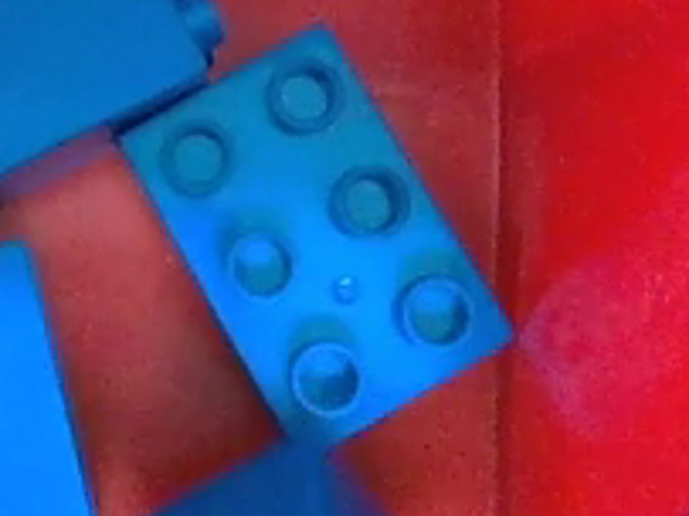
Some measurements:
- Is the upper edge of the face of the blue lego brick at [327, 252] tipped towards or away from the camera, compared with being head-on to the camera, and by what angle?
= 1° towards the camera.
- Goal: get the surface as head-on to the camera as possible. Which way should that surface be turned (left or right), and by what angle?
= Turn it 9° left.
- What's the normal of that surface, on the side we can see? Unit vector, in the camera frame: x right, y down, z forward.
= (0.17, 0.01, -0.99)
